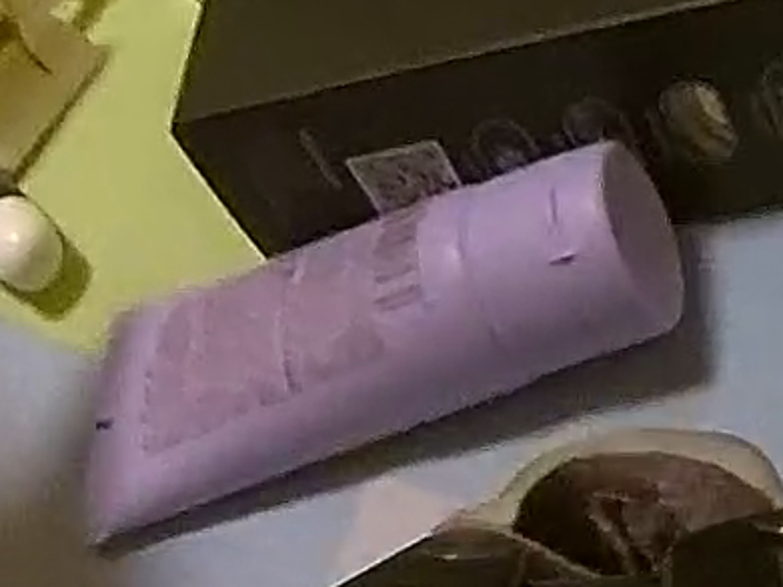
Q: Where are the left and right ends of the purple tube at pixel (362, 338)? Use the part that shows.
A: (61, 456) and (669, 222)
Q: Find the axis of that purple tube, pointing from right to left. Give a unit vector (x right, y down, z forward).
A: [-0.79, 0.30, 0.54]
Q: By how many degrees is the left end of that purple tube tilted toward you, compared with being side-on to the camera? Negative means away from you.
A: -36
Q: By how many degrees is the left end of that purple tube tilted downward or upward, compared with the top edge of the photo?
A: 21 degrees down
